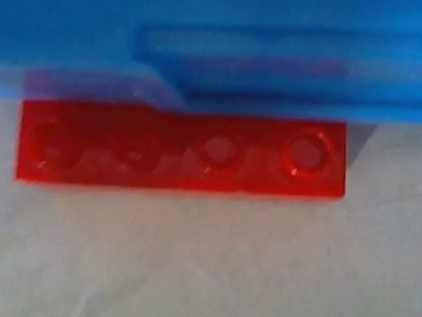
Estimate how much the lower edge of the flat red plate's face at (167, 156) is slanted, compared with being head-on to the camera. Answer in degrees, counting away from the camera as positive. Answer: 0
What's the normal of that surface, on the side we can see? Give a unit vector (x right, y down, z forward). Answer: (0.00, 0.00, -1.00)
